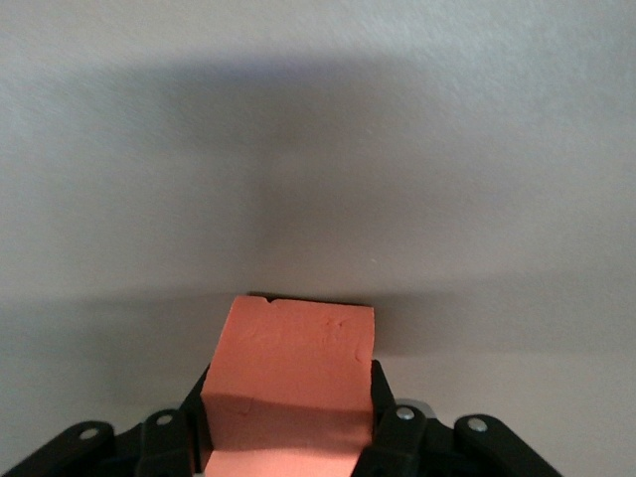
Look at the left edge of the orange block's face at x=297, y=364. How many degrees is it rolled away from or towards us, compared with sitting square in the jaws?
towards us by 3 deg

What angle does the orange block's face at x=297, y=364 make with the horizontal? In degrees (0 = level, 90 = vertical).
75 deg

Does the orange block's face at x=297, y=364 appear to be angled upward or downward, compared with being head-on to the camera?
upward

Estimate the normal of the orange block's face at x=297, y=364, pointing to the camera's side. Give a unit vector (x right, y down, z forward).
x=0.05, y=-0.80, z=-0.60

